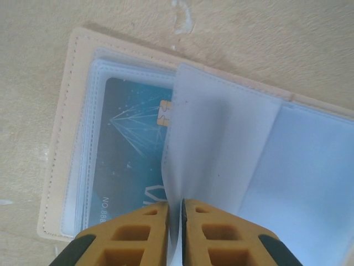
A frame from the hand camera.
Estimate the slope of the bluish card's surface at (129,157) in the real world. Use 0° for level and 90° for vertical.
4 degrees
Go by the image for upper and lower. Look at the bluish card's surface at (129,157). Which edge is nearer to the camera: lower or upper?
the upper edge
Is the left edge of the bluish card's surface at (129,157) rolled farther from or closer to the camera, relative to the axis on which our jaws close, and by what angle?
2 degrees closer to the camera
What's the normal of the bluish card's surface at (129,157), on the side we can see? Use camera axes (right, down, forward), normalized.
x=0.03, y=0.14, z=-0.99
